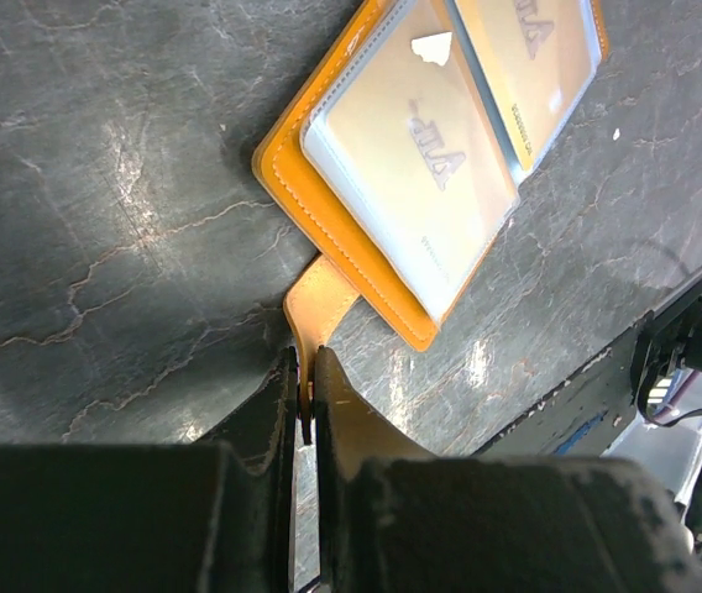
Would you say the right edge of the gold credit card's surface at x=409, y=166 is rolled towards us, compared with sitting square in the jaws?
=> No.
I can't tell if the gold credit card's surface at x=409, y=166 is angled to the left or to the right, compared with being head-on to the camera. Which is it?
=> Right.
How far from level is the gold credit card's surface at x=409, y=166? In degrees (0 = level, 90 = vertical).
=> 2 deg.
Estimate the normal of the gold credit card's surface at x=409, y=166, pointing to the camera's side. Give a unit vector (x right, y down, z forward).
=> [0.66, 0.27, -0.70]
